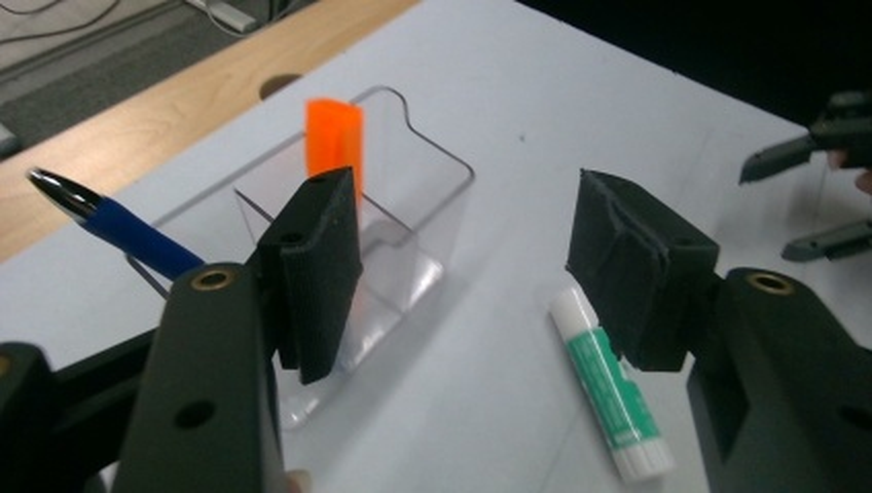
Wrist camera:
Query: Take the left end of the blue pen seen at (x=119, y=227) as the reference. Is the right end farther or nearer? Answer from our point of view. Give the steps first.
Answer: Ends: right (x=192, y=275); left (x=30, y=170)
Axis, left to right (right, down, forward): x=0.38, y=0.56, z=0.74
Result: farther
